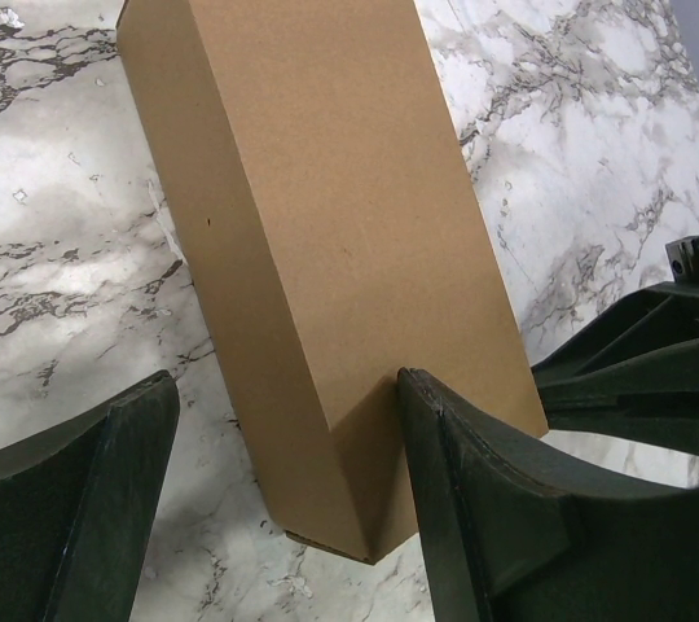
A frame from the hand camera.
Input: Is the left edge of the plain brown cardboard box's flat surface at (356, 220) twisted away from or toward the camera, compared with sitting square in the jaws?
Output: toward
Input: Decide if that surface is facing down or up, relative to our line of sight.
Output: up
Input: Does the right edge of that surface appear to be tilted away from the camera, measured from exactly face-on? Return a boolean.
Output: true
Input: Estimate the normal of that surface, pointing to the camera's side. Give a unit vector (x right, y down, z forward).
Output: x=0.58, y=-0.16, z=-0.80
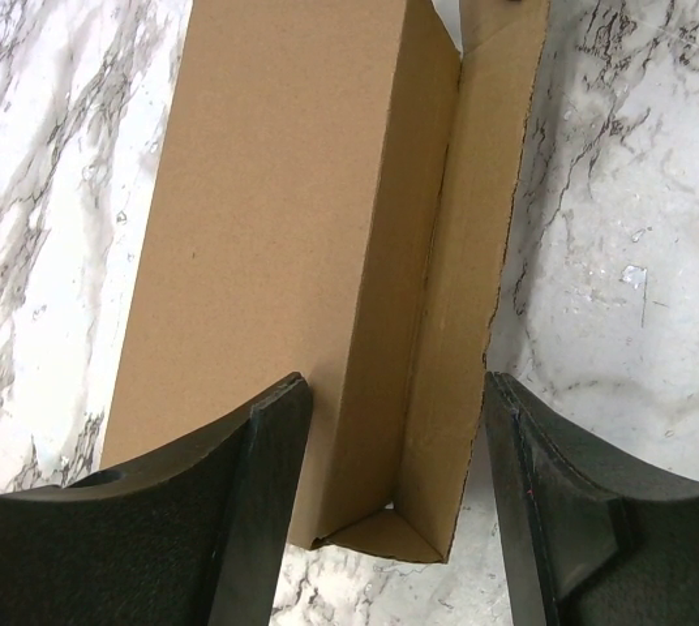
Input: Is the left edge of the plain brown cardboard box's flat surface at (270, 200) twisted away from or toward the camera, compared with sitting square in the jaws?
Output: away
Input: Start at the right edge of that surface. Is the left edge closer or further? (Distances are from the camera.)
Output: further
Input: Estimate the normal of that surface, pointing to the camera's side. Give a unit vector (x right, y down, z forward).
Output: x=-0.49, y=-0.14, z=-0.86
